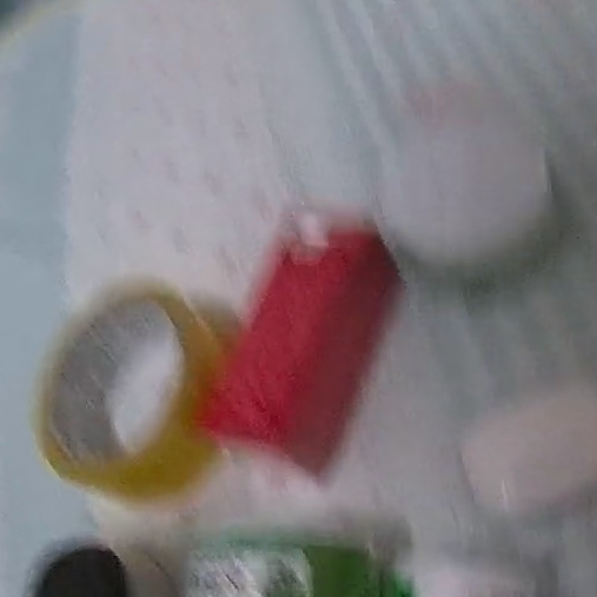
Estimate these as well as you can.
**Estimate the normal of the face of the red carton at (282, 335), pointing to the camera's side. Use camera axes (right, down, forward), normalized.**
x=-0.41, y=-0.49, z=-0.77

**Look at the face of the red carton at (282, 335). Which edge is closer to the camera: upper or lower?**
The lower edge

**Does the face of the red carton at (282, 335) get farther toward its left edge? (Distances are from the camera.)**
Yes

